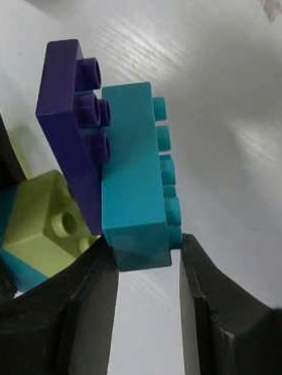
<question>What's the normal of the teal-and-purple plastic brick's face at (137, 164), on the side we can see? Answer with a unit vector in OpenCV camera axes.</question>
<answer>x=-0.07, y=-0.59, z=-0.80</answer>
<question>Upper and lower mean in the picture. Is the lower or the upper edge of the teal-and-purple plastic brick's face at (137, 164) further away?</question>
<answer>the upper edge</answer>
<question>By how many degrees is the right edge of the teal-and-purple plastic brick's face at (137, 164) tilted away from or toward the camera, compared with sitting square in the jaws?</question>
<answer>toward the camera by 1°</answer>
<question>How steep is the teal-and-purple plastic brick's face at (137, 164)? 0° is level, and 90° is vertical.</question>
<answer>43°</answer>
